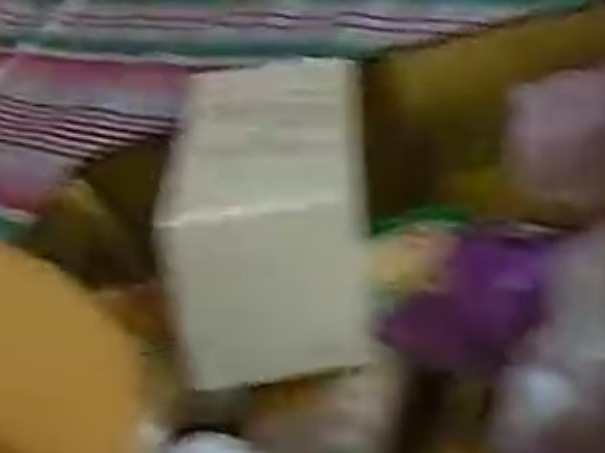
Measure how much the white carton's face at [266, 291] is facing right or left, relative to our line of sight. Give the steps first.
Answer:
Normal (right, down, forward): x=0.02, y=0.48, z=-0.88
Result: right by 1°
